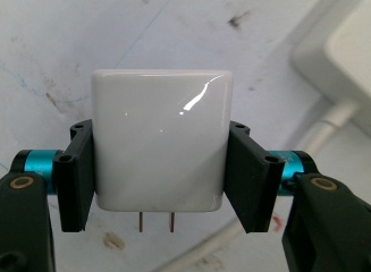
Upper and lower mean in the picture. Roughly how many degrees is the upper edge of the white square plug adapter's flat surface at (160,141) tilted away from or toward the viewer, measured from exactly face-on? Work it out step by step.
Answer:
Normal (right, down, forward): x=0.18, y=0.22, z=-0.96
Result: toward by 14 degrees
